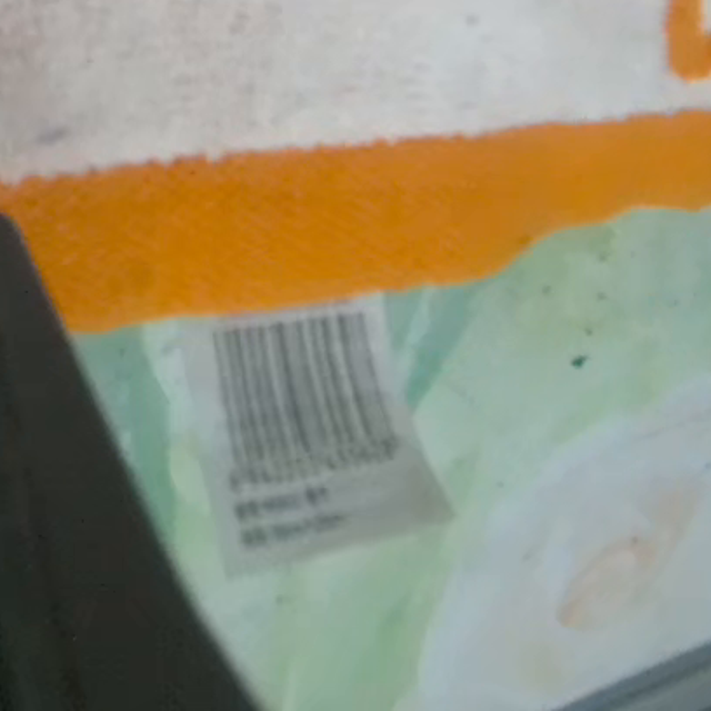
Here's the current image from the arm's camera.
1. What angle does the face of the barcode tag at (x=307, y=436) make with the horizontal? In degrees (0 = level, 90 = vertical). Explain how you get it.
Normal (right, down, forward): [0.60, 0.64, -0.48]
Up: [0.61, 0.63, -0.49]
Result: 1°
